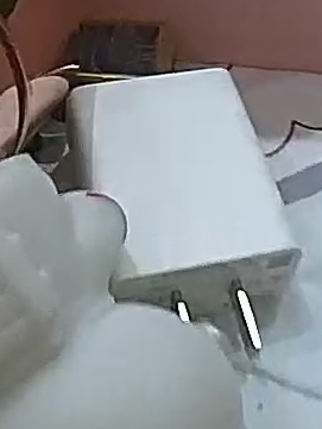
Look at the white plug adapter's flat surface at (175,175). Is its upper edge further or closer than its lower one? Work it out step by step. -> Normal (right, down, forward): [0.06, -0.54, -0.84]
Result: further
